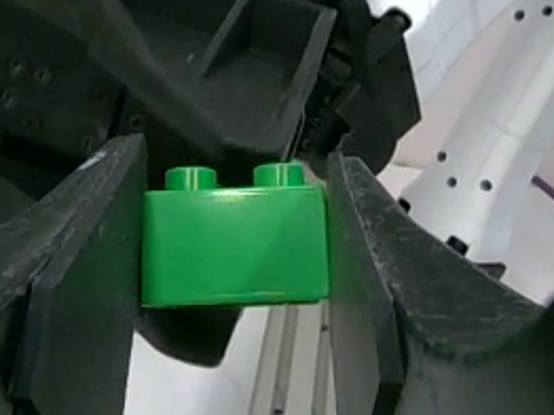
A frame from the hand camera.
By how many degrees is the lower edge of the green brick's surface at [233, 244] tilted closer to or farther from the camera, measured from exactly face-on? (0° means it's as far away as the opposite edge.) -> 3 degrees closer to the camera
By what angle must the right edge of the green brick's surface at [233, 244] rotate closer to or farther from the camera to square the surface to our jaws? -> turn it 1 degree closer to the camera
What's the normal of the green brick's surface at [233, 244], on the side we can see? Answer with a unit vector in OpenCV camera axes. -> x=0.03, y=-0.10, z=-0.99
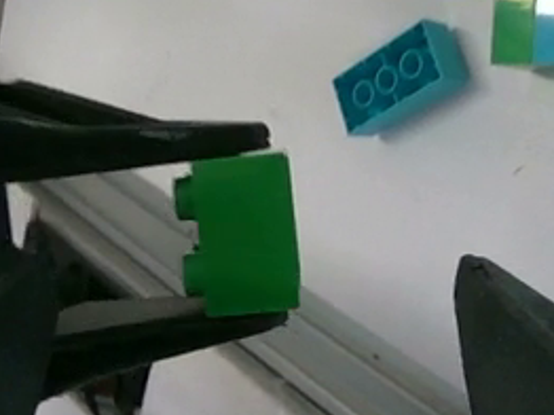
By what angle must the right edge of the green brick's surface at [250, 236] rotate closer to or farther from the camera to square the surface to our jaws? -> turn it 7 degrees farther from the camera
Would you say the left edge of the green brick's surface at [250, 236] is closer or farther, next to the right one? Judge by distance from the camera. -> farther
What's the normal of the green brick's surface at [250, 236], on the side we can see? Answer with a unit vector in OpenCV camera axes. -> x=-0.13, y=0.16, z=-0.98
